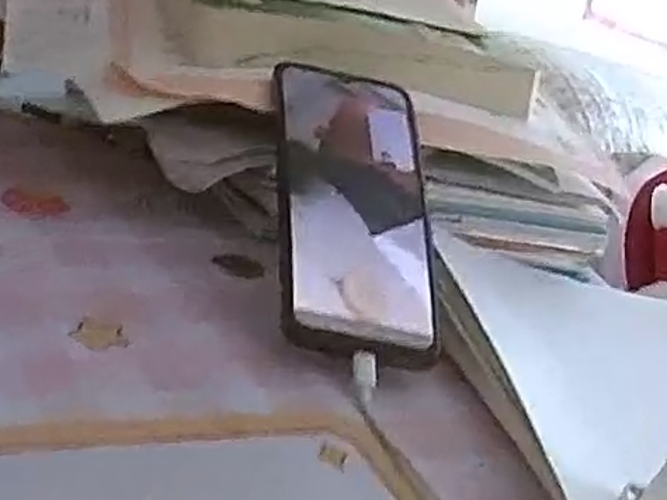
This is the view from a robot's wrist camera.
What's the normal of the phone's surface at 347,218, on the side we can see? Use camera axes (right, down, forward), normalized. (0.29, -0.54, -0.79)
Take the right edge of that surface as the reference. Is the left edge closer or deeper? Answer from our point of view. Closer.
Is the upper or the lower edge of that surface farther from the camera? Upper.
